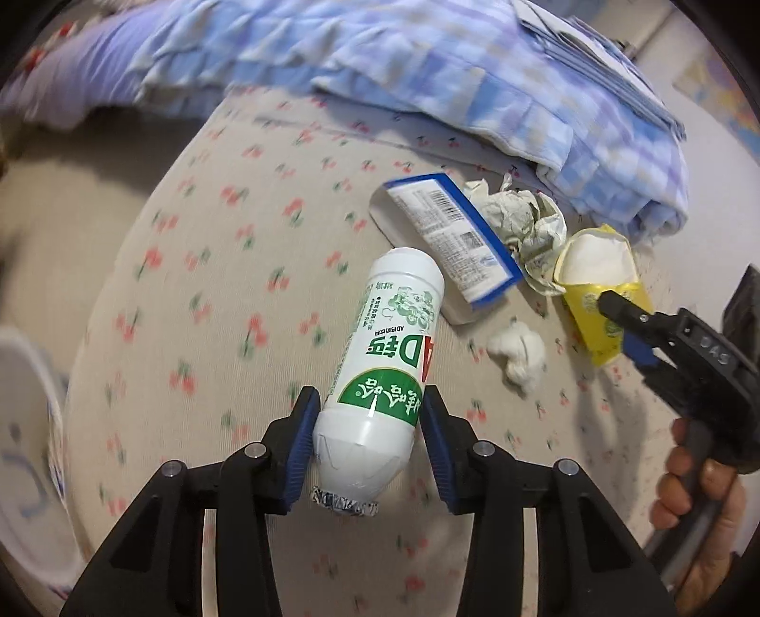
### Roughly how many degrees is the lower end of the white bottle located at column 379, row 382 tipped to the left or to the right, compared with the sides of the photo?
left by 17°

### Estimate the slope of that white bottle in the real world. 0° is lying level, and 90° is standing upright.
7°

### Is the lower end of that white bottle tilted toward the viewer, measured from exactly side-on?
yes

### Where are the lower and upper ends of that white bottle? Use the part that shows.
column 337, row 512 and column 417, row 249

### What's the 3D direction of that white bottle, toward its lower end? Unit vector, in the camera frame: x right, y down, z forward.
x=-0.26, y=0.77, z=-0.58

